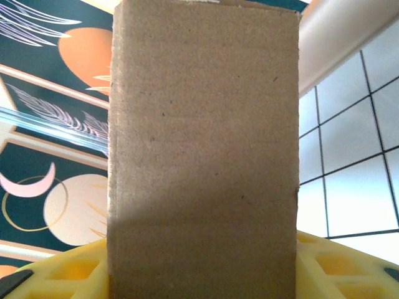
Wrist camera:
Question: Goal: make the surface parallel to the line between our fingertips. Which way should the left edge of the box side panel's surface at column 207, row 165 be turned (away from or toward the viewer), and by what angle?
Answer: Turn it away from the viewer by 5°

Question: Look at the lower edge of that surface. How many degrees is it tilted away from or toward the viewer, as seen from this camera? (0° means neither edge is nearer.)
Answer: Away by 3°

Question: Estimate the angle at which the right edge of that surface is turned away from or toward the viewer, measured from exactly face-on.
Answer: Away by 6°

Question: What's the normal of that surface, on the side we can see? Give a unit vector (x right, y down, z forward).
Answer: (0.07, 0.00, -1.00)

